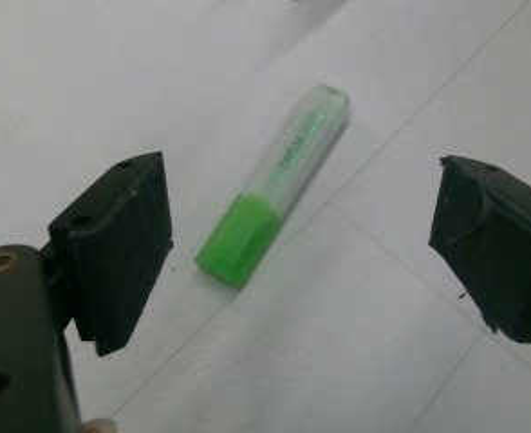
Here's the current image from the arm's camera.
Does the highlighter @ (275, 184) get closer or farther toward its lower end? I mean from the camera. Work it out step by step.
Ends: lower (215, 278); upper (338, 88)
Axis, upper to lower (right, down, forward): x=-0.51, y=0.81, z=-0.29
Result: closer

